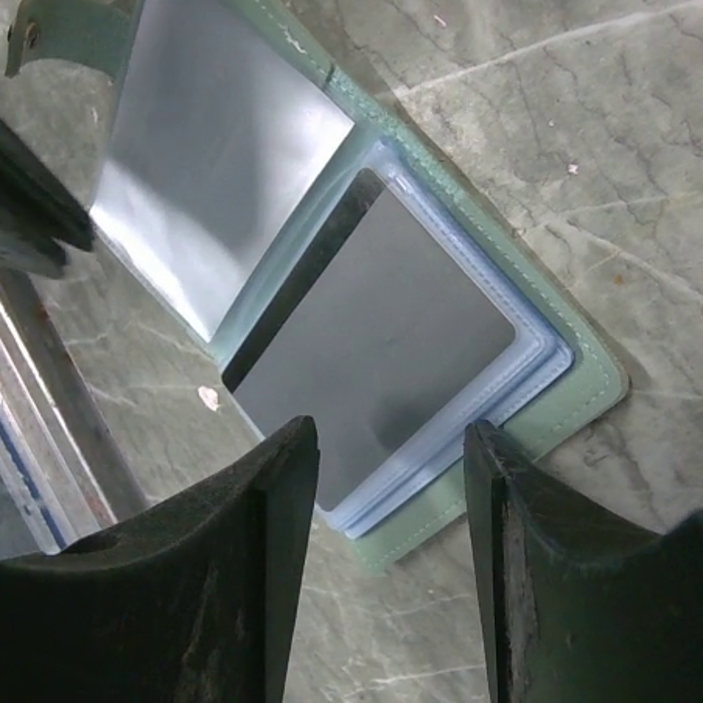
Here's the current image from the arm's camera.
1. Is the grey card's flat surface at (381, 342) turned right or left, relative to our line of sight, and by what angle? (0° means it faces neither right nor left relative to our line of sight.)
Left by 34°.
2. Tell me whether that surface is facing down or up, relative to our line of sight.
Down.
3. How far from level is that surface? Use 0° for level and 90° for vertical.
2°.
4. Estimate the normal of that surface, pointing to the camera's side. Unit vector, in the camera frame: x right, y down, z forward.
x=-0.57, y=0.28, z=-0.77
